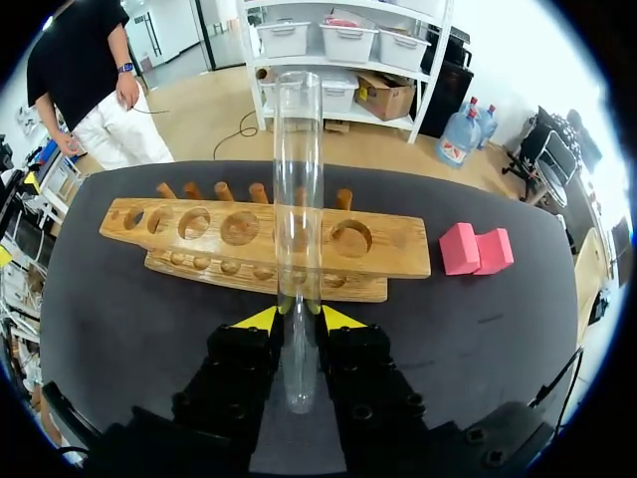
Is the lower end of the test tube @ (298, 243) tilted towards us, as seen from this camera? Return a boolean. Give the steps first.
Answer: Ends: lower (301, 412); upper (298, 72)
Axis, upper to lower (right, down, forward): (0.00, 0.99, 0.11)
Result: False
